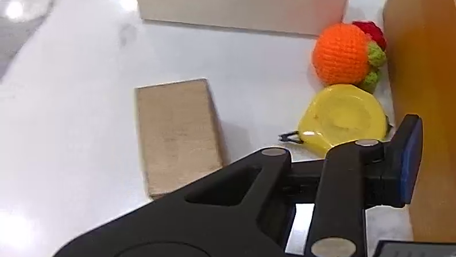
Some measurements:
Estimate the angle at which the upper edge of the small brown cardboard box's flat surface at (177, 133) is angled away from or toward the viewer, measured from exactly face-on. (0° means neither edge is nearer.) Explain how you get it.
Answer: Normal (right, down, forward): (-0.07, -0.35, -0.93)
Result: 20 degrees away
